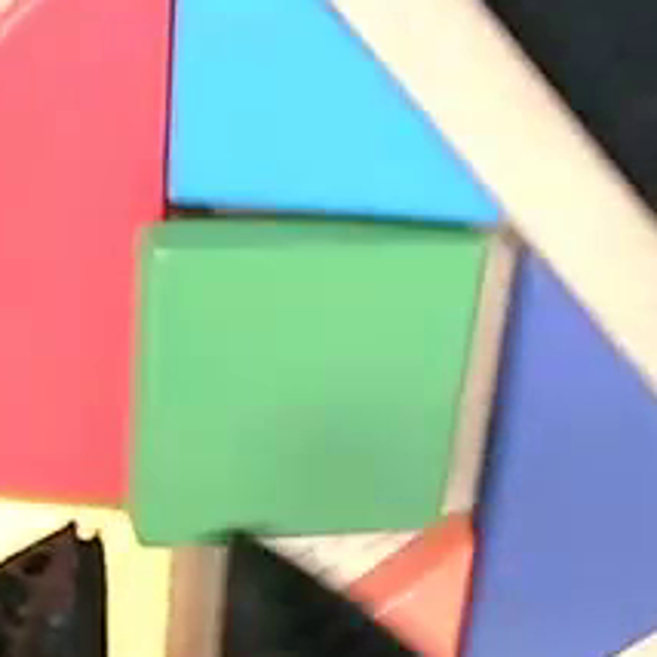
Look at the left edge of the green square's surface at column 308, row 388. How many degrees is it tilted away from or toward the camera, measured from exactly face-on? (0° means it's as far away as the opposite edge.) Toward the camera by 7°.
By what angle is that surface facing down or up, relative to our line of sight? Down by 27°.
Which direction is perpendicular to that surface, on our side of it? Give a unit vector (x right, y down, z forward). x=0.12, y=0.41, z=-0.91
